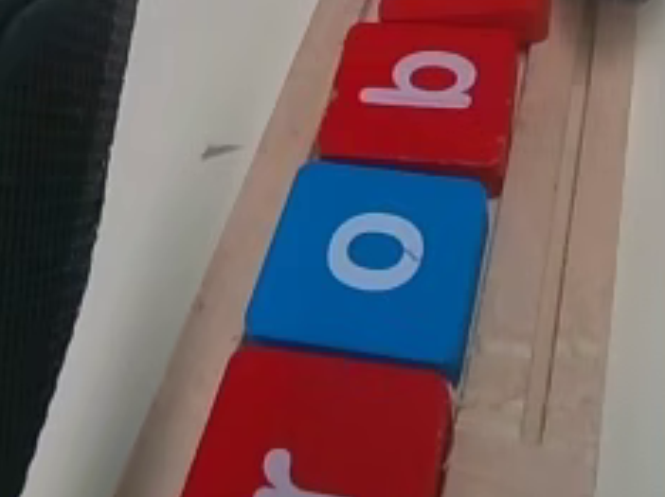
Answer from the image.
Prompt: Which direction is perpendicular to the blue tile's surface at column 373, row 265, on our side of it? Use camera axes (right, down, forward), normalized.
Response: x=-0.11, y=-0.61, z=-0.79

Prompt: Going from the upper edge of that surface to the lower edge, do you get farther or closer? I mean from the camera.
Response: Closer.

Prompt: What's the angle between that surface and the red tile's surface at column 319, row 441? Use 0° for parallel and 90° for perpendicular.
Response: 3°.

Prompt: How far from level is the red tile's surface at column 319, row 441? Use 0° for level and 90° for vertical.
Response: 1°.

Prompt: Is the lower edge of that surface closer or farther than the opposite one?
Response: Closer.

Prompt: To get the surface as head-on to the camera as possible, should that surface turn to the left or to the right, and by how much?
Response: Turn it 8° right.

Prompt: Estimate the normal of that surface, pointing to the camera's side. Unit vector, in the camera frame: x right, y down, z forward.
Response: x=-0.12, y=-0.56, z=-0.82

